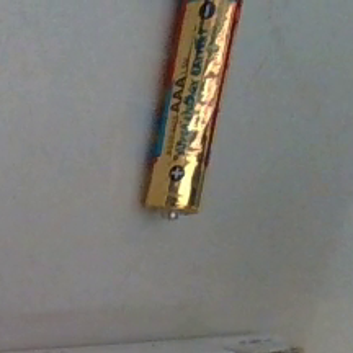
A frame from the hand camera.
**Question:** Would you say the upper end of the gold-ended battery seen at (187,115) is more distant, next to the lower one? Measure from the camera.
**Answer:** Yes.

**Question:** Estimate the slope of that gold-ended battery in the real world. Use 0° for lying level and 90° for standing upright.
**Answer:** 1 degree.

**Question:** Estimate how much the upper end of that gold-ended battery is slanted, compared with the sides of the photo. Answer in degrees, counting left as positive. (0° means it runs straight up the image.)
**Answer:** -9

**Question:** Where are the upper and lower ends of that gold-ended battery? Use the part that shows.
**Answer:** (205,0) and (170,216)

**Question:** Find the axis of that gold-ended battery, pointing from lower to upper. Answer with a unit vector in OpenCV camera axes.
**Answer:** (0.10, -0.98, 0.14)

